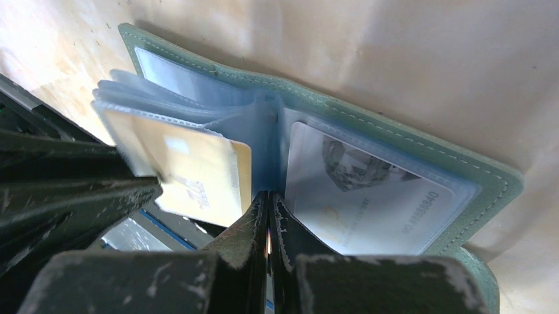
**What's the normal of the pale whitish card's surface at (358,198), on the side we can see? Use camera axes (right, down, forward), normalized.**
[-0.53, 0.57, -0.63]

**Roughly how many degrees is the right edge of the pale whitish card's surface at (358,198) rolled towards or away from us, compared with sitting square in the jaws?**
32 degrees towards

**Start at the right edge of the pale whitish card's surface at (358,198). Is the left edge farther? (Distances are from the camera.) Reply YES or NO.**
YES

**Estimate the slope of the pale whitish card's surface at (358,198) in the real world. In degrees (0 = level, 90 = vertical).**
3 degrees

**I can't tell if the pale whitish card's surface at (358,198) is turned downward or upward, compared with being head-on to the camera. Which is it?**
down

